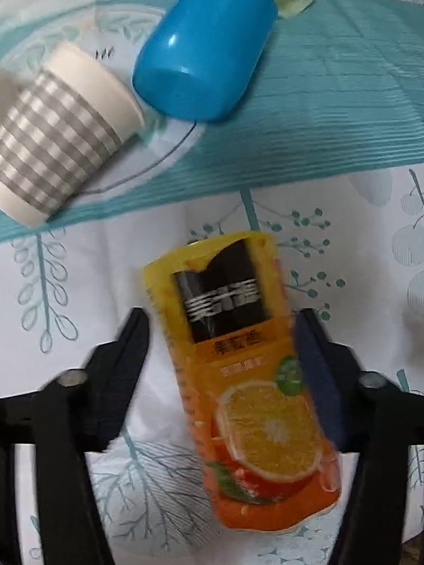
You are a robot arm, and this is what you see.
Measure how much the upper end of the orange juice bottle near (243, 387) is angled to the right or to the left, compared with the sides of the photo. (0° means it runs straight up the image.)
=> 16° left.
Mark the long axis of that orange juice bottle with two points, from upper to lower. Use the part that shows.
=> (204, 239) and (284, 529)
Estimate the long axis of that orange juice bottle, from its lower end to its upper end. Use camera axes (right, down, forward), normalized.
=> x=-0.25, y=-0.96, z=0.15
